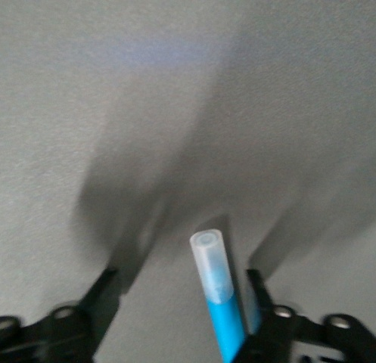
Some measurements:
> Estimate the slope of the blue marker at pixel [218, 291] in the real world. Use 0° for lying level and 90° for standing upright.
2°
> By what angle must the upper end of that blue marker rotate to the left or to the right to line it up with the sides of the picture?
turn it right by 15°
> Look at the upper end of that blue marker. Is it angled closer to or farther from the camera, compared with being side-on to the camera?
closer
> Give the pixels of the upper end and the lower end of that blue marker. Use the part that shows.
[202, 231] and [237, 360]
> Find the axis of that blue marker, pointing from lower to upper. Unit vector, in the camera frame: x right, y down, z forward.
[-0.25, -0.92, -0.32]
